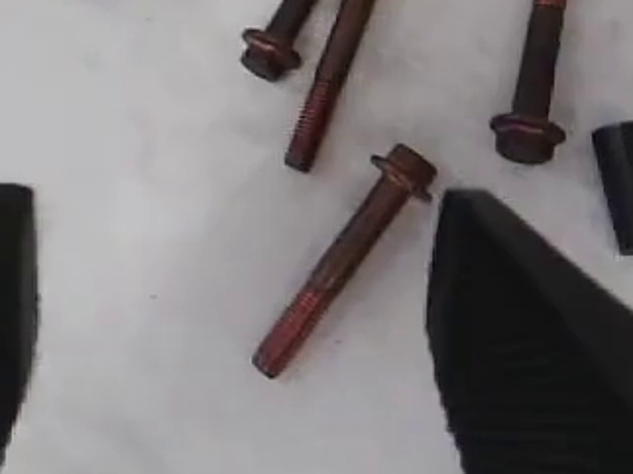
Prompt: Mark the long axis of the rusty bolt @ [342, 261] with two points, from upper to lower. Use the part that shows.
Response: [418, 154] and [262, 373]

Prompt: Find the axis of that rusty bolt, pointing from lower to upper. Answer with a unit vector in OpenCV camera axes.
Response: x=0.60, y=-0.80, z=0.00

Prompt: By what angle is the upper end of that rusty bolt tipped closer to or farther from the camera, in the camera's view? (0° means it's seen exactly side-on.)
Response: 0 deg

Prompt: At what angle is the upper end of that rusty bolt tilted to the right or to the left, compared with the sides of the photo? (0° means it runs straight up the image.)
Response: 35 deg to the right

